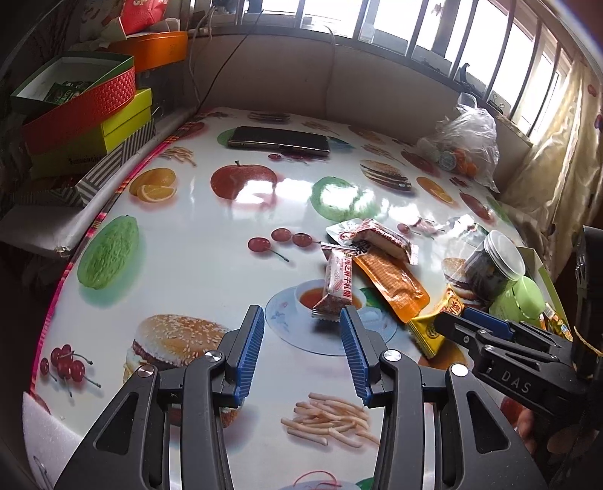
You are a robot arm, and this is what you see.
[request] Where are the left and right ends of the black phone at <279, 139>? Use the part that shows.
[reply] <228, 135> and <330, 147>
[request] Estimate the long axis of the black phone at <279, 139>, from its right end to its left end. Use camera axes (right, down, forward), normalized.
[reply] [-0.99, -0.11, -0.11]
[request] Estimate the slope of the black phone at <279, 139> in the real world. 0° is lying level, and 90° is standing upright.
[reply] 1°
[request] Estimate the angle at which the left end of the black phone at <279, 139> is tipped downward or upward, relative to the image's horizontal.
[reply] 6° up
